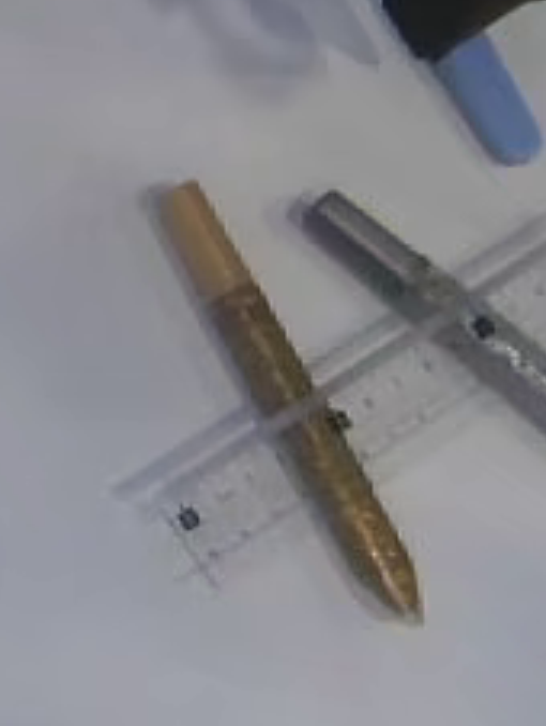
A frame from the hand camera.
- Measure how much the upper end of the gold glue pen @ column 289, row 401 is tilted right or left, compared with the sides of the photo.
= 29° left
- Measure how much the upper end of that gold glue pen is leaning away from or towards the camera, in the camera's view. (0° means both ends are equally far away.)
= 0°
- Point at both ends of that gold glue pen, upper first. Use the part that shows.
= column 171, row 189 and column 415, row 623
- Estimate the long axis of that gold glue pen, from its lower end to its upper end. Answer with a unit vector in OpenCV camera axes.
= (-0.46, -0.89, 0.03)
